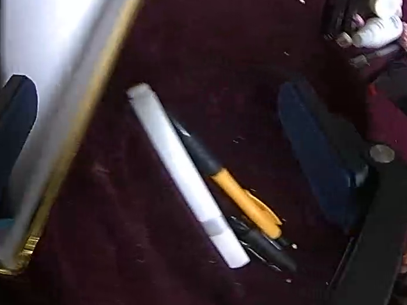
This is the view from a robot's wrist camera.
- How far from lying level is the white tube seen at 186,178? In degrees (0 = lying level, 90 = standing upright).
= 1 degree.
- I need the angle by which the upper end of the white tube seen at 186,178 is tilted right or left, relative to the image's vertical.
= Left by 30 degrees.
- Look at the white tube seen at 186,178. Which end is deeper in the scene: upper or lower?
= The lower end.
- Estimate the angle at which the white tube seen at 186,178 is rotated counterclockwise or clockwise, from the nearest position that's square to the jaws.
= Counterclockwise by 30 degrees.
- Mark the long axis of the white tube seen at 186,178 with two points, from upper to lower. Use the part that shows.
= 135,85 and 241,266
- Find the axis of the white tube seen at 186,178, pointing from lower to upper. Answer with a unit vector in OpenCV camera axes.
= (-0.45, -0.84, -0.31)
